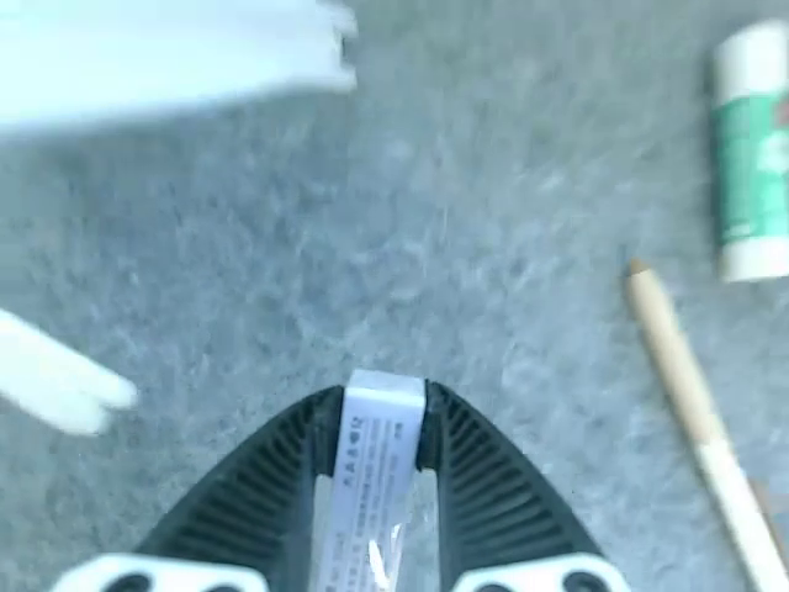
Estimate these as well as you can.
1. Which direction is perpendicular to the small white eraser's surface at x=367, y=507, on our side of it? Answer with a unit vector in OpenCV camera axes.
(0.00, 0.18, -0.98)
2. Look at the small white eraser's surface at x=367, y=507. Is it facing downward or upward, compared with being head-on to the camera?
Downward
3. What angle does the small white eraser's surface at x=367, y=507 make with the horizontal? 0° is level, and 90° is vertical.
13 deg
